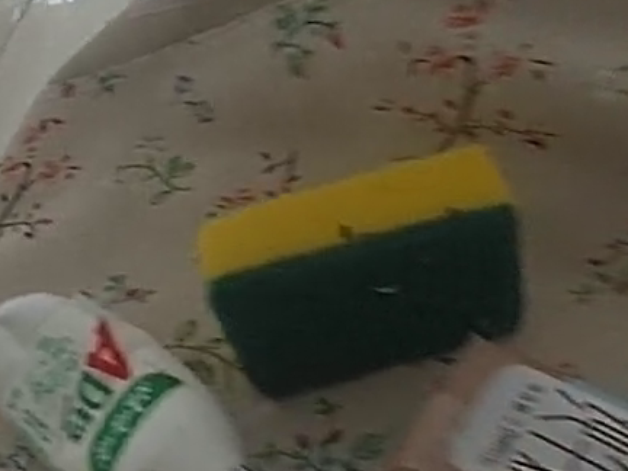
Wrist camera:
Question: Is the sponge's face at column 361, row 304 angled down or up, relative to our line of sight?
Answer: Down.

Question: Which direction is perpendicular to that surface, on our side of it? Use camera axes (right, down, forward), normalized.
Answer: [0.14, 0.69, -0.71]

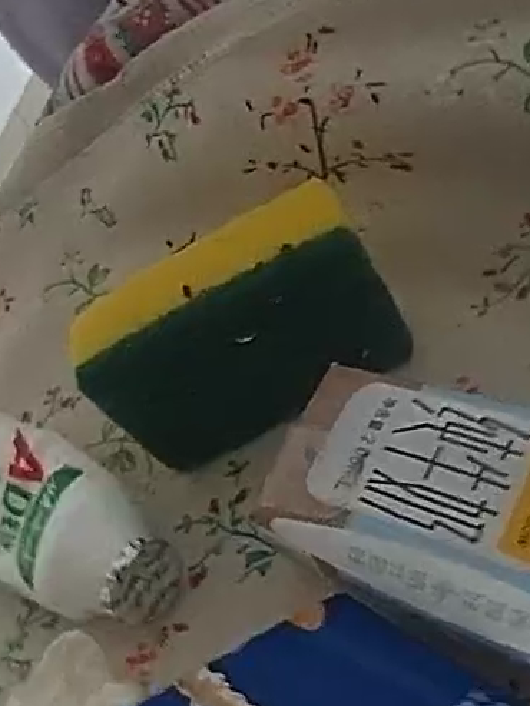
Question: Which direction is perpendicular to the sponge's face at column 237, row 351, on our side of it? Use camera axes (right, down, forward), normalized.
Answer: [0.17, 0.67, -0.72]

